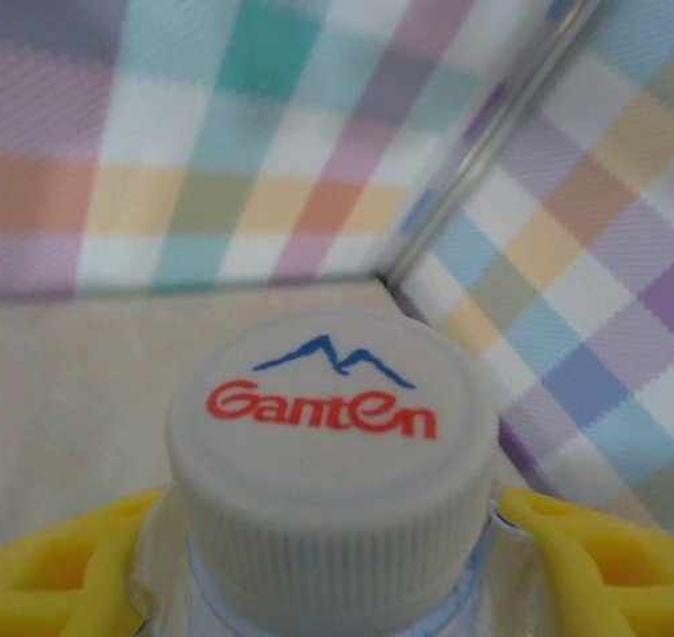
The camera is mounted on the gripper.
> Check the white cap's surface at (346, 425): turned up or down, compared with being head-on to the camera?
up
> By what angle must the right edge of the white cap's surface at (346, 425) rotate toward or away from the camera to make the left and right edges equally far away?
0°
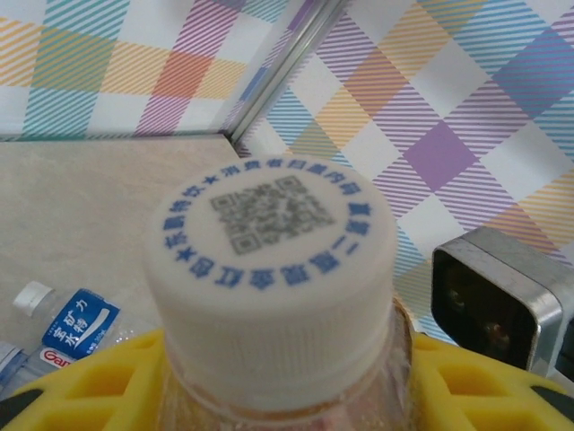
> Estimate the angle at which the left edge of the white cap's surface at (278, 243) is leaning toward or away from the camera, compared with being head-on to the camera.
6° away
